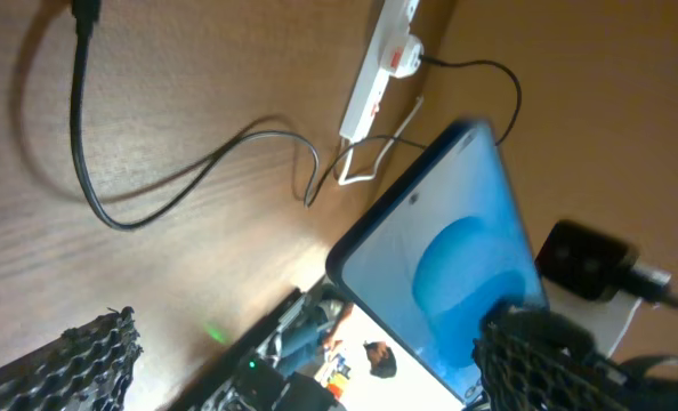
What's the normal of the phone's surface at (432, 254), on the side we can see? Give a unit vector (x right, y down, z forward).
[0.52, 0.35, -0.78]
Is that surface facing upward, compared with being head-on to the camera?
no
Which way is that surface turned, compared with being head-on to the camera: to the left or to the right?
to the right
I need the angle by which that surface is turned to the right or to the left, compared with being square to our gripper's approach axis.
28° to the right
